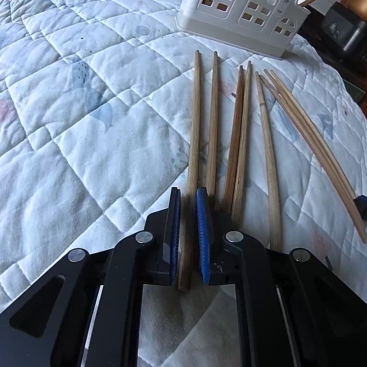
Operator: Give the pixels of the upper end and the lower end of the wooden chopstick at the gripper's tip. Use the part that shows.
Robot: <199, 50> and <183, 290>
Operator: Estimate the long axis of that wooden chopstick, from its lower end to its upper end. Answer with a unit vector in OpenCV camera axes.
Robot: [0.08, -0.88, 0.46]
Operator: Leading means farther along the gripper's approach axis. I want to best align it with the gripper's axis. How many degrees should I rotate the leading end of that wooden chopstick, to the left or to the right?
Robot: turn it 5 degrees left
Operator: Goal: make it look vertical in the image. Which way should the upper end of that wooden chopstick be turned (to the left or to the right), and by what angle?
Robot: turn it 4 degrees left
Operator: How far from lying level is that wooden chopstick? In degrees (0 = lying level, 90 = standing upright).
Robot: 1 degree
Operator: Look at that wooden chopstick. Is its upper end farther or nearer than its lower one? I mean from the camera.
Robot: farther
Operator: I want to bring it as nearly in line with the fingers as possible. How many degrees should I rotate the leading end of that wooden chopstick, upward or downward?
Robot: turn it 36 degrees down
